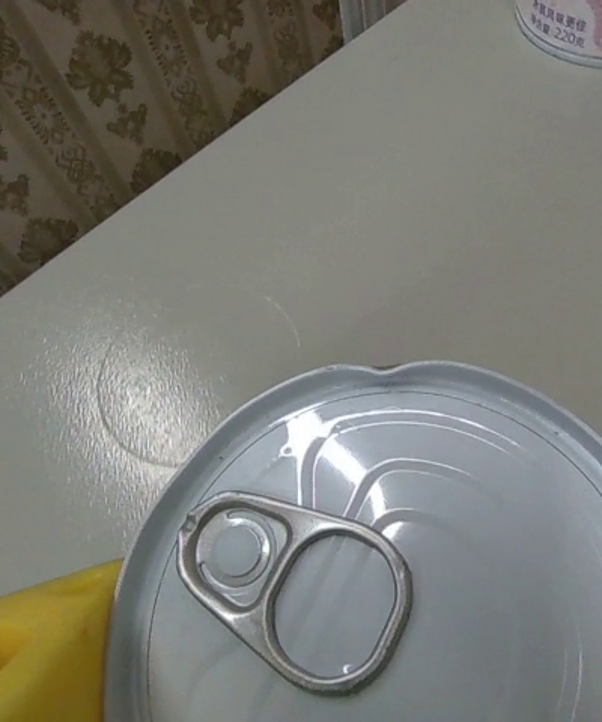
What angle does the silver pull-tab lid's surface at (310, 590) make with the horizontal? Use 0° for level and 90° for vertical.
5 degrees
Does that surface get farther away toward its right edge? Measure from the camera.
no
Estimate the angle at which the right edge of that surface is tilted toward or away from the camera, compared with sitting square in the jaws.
toward by 4 degrees
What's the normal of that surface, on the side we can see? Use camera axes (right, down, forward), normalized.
x=-0.21, y=-0.39, z=-0.89
